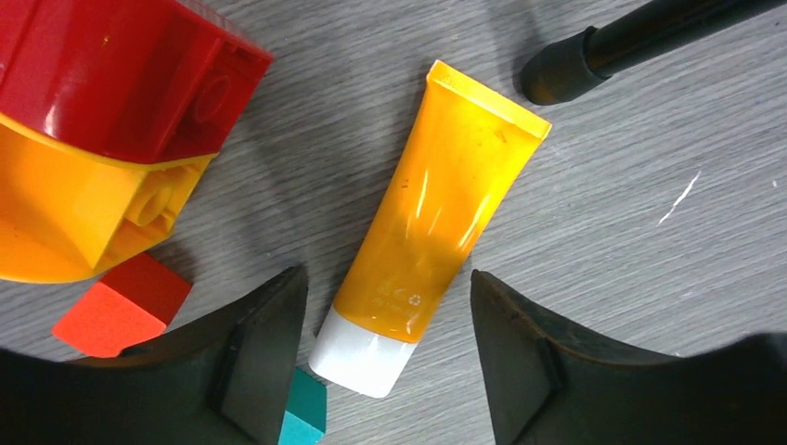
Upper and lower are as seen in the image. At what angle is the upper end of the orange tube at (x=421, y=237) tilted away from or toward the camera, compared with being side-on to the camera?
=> Toward by 11°
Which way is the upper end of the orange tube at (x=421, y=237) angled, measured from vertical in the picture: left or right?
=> Right
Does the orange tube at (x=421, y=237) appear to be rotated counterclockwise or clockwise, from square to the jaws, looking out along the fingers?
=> Clockwise
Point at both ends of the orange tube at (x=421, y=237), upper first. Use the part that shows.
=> (x=500, y=91) and (x=341, y=383)
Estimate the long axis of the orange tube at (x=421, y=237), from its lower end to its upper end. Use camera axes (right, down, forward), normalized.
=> [0.46, -0.87, -0.17]
